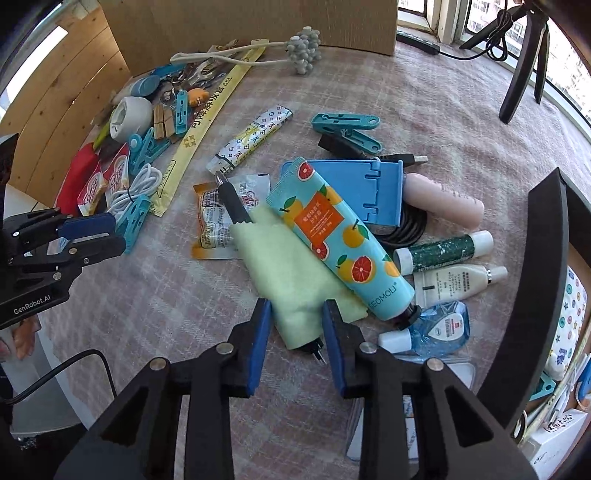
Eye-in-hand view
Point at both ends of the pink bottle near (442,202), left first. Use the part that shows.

(401,186) and (481,219)

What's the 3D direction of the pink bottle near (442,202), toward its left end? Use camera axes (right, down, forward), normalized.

x=-0.90, y=-0.32, z=0.29

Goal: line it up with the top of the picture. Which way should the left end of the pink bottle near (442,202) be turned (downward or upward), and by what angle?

turn it 23° downward

